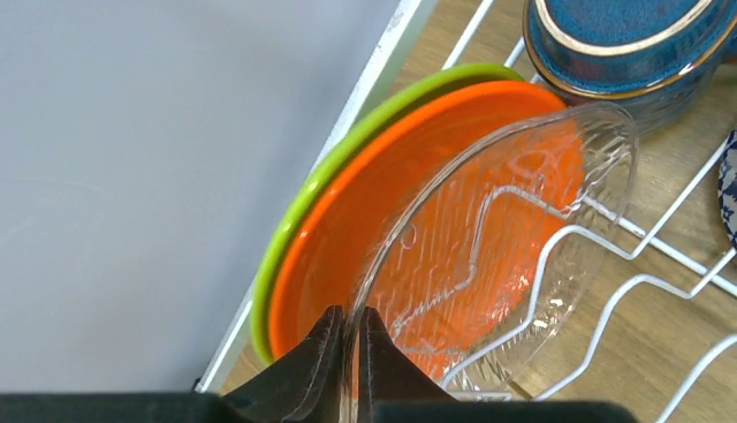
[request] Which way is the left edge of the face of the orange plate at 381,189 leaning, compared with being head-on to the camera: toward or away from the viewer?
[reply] Toward
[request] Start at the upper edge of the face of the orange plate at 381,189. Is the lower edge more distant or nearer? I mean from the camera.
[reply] More distant
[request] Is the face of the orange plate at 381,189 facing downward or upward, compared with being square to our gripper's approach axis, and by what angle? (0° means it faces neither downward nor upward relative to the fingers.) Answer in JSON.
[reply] {"direction": "down", "degrees": 2}
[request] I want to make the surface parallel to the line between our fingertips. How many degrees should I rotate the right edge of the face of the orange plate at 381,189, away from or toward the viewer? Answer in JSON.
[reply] {"turn": "toward", "degrees": 35}
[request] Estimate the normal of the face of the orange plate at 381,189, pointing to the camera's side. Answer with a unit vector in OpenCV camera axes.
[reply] [0.57, 0.59, -0.57]
